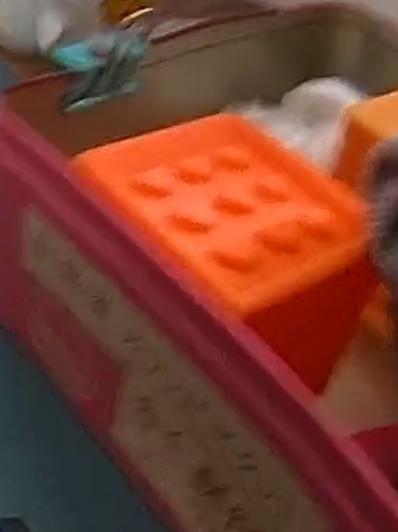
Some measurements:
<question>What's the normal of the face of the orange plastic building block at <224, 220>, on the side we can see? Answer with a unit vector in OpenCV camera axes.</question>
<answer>(0.23, -0.75, -0.63)</answer>
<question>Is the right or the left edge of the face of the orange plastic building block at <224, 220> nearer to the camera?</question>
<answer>The left edge</answer>
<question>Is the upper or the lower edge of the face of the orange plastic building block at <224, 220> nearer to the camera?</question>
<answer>The lower edge</answer>
